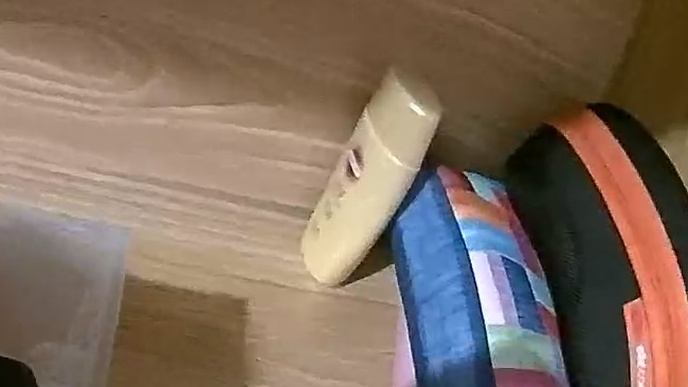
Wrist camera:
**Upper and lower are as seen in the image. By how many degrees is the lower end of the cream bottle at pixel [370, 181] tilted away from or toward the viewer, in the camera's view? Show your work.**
Ends: lower [317, 282]; upper [414, 77]
Axis, upper to lower (right, down, forward): (-0.40, 0.76, 0.51)
Result: Away by 30°.

